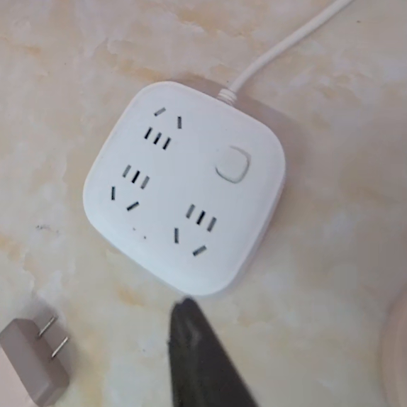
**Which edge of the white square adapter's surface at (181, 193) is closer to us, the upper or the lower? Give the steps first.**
Normal (right, down, forward): [-0.10, -0.24, -0.97]
Result: the lower edge

